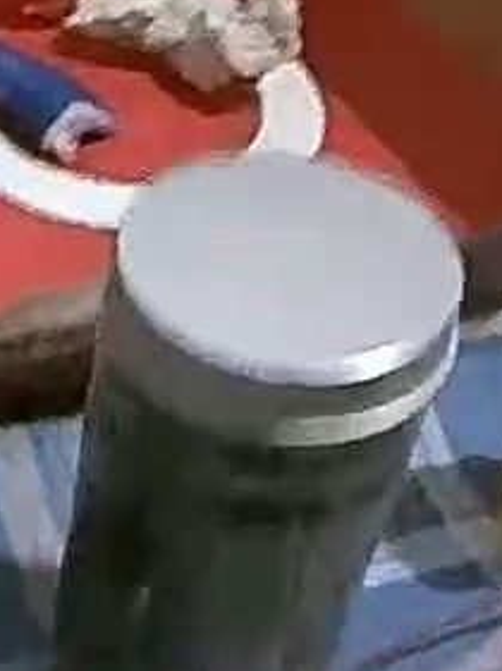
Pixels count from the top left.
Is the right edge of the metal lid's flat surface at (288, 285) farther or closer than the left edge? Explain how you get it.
Normal (right, down, forward): [0.13, -0.72, -0.68]
Result: Farther

